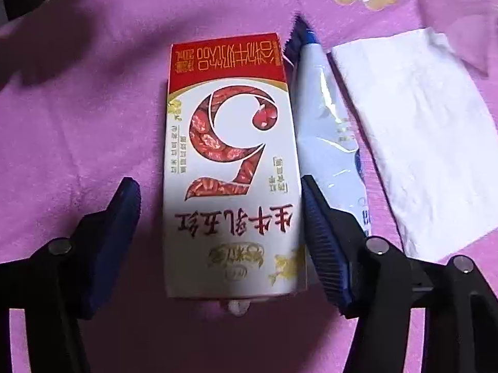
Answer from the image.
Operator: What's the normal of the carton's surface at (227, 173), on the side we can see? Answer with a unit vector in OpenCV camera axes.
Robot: x=-0.06, y=-0.21, z=-0.98
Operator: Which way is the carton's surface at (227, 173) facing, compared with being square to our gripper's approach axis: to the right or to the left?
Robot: left
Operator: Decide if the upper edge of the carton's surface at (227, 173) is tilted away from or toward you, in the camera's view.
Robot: away
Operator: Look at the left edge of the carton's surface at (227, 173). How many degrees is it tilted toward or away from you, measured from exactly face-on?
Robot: 7 degrees away
